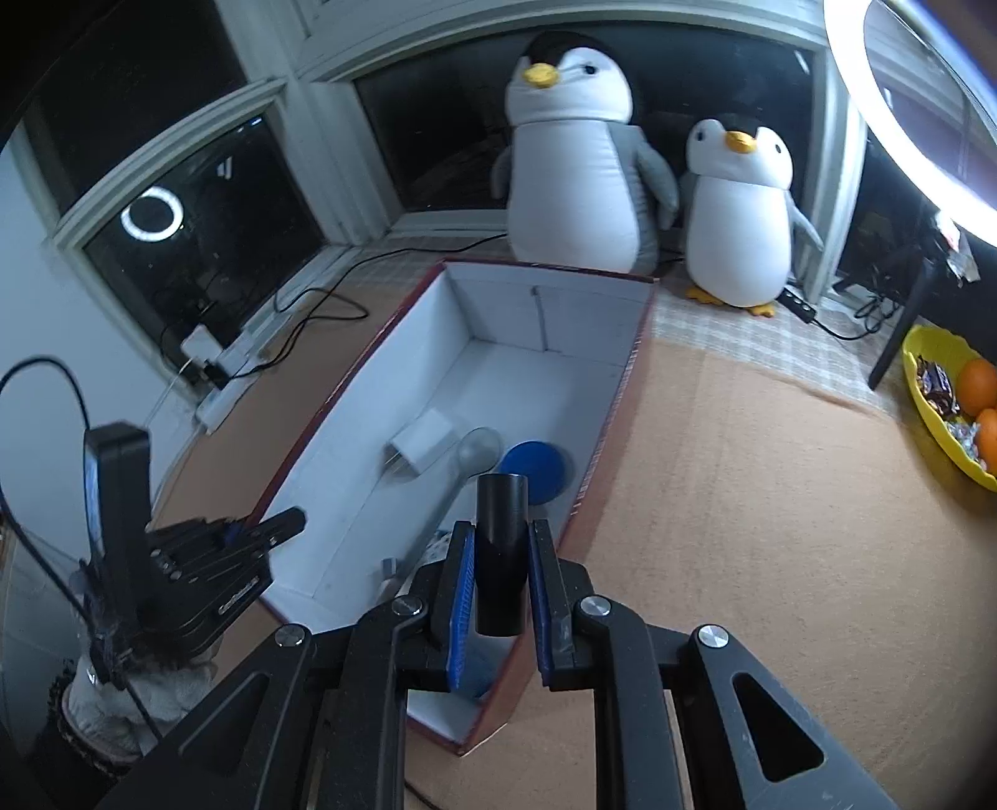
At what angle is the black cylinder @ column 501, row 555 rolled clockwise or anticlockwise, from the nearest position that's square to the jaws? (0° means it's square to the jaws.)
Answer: Clockwise by 1°.
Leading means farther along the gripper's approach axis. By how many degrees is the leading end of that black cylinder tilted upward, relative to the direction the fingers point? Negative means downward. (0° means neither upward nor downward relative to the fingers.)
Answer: 63
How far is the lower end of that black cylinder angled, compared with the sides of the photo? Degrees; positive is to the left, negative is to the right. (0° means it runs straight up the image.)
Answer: 1
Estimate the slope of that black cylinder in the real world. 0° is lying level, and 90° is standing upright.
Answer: 20°.
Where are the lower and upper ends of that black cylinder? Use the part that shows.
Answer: column 498, row 636 and column 502, row 473
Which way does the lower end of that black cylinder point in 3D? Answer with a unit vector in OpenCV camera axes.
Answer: (-0.02, 0.96, -0.29)
